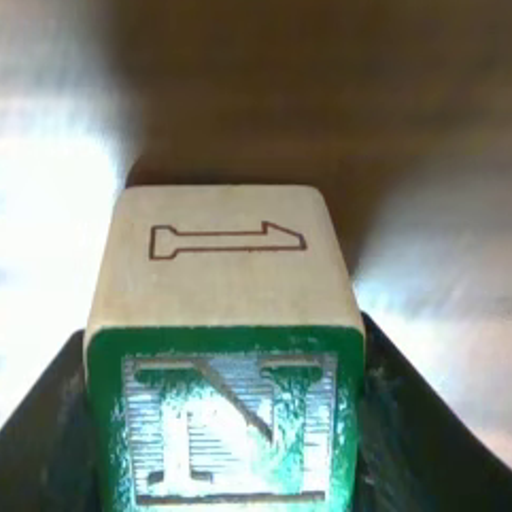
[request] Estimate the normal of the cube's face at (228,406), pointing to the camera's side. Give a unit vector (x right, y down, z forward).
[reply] (0.07, 0.45, -0.89)
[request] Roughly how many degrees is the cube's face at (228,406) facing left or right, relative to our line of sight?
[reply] Right by 3 deg
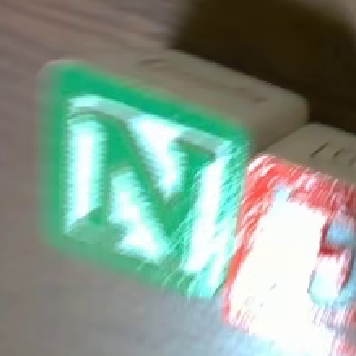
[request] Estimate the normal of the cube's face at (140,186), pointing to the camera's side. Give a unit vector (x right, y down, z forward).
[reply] (-0.46, 0.26, -0.85)
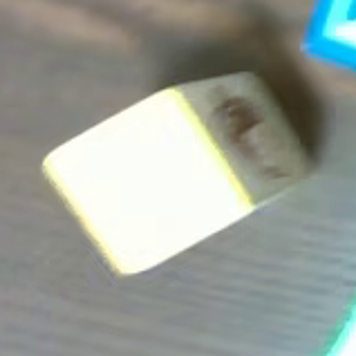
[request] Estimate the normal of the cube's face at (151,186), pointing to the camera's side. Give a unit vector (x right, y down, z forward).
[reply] (-0.51, 0.23, -0.83)
